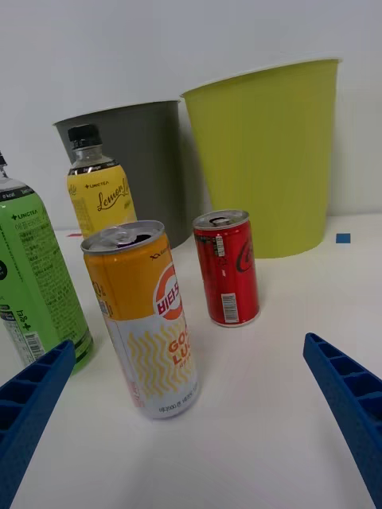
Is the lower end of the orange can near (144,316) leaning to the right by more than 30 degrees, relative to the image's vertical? No
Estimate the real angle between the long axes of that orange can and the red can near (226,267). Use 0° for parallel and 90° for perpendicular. 1 degree
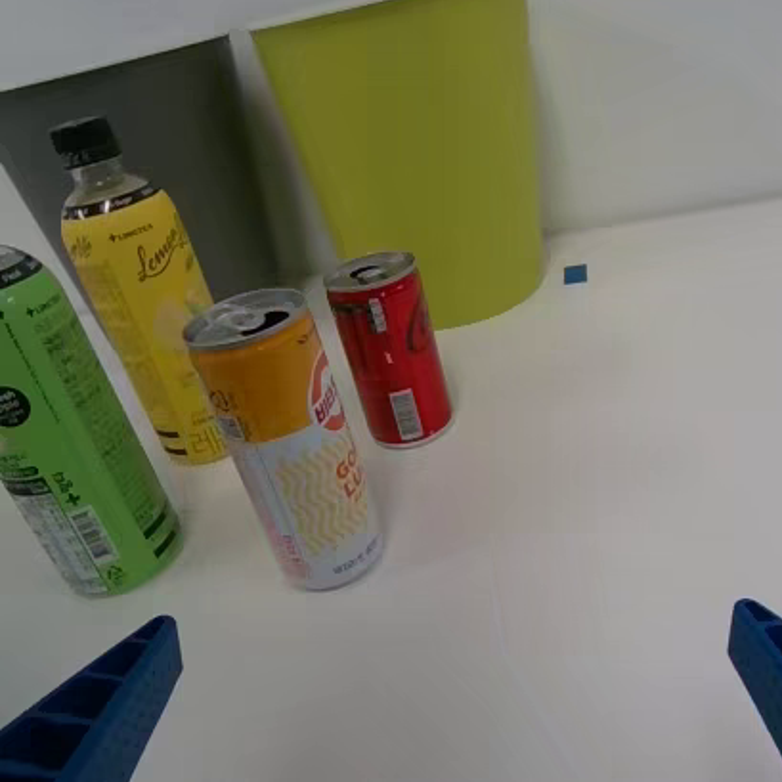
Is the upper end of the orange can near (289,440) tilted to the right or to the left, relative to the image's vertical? Left
